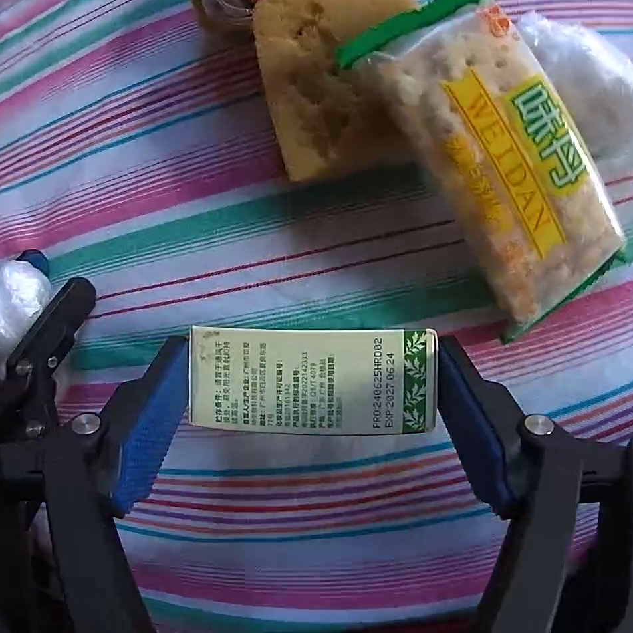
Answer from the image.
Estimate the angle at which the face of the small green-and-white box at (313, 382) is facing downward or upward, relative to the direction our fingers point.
32 degrees upward

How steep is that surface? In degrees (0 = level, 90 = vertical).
7 degrees

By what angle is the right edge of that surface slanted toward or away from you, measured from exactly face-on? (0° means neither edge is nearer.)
5 degrees toward me

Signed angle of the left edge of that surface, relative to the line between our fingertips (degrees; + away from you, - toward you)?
6

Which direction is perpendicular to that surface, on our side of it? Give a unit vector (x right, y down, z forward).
[-0.09, -0.09, -0.99]

